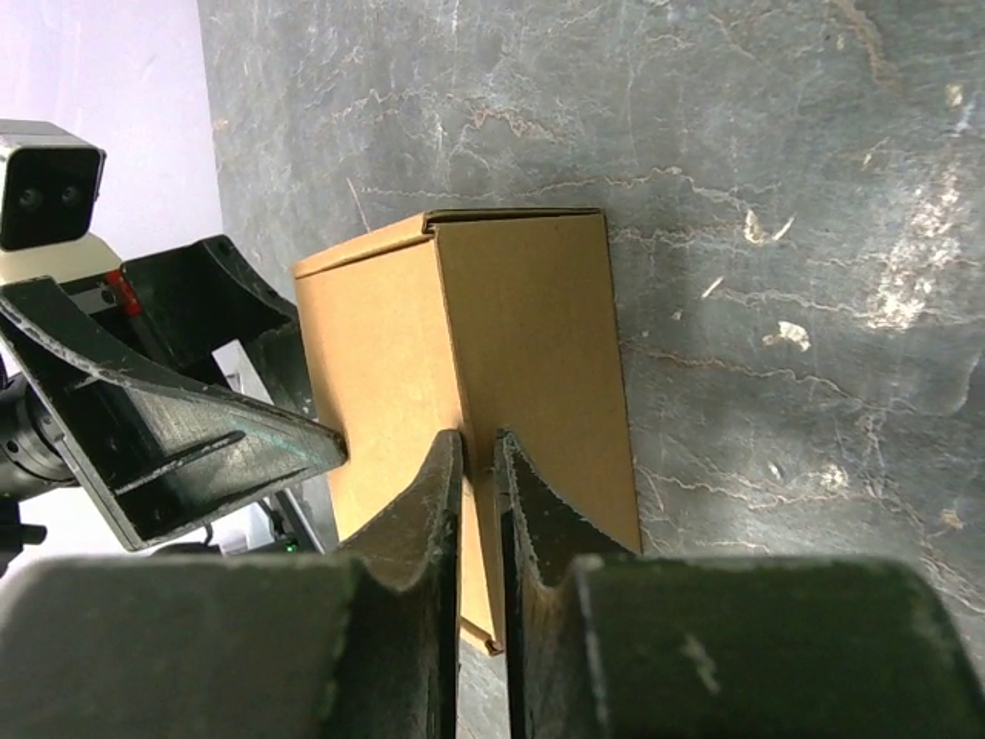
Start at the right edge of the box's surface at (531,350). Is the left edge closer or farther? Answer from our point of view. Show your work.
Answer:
Normal (right, down, forward): [0.63, 0.04, -0.78]
Result: Closer
